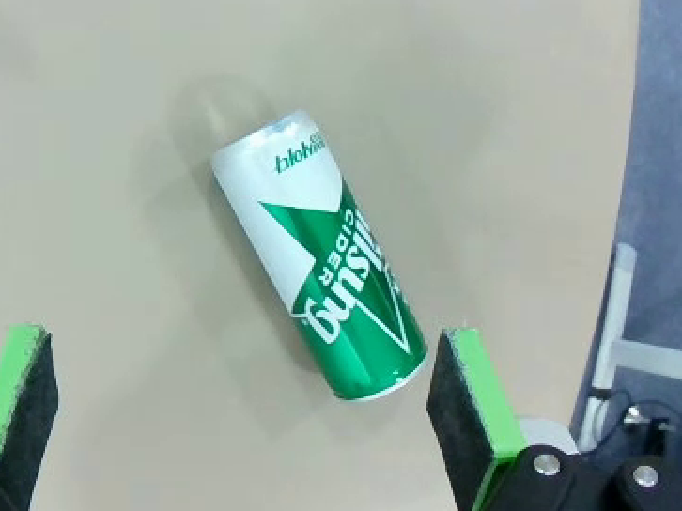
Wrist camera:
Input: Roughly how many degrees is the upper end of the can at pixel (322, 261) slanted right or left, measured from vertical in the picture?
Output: Left by 28°.
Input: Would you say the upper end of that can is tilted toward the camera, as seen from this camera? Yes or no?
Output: Yes.
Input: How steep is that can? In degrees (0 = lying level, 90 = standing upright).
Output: 1°.
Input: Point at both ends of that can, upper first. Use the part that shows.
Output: (253, 131) and (390, 391)
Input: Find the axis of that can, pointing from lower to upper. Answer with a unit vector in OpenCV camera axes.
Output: x=-0.45, y=-0.87, z=-0.21
